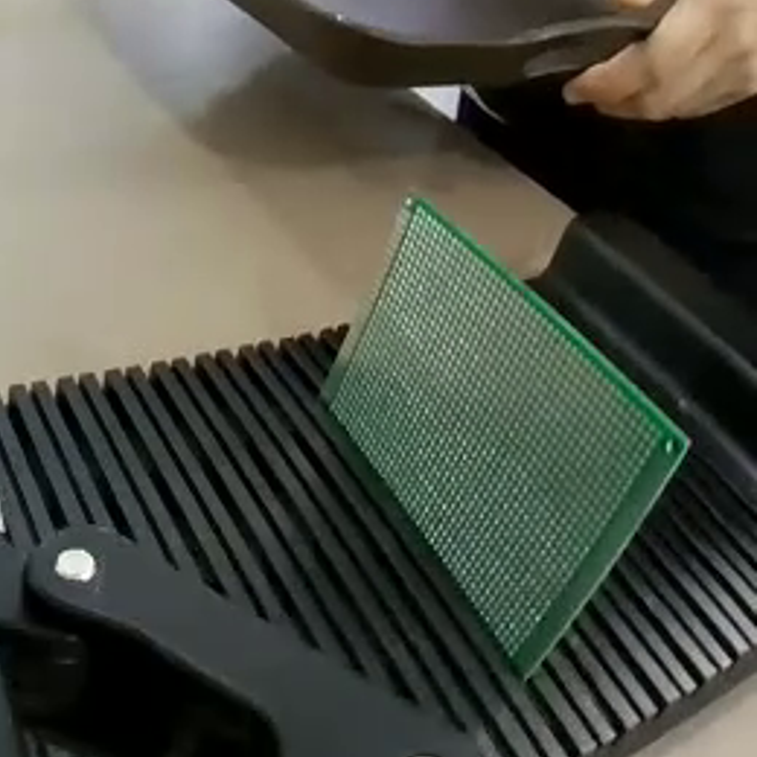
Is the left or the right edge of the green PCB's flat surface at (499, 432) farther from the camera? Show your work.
Normal (right, down, forward): (-0.75, 0.01, -0.66)
Result: left

